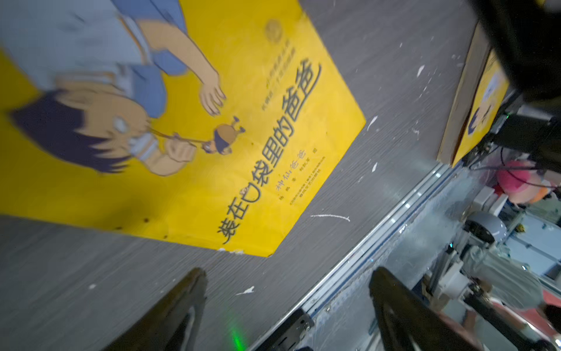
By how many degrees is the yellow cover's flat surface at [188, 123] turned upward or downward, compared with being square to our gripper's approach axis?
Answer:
5° down
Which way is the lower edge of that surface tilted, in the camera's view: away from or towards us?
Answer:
away
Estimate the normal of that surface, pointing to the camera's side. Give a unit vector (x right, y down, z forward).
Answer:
[0.48, 0.48, -0.74]
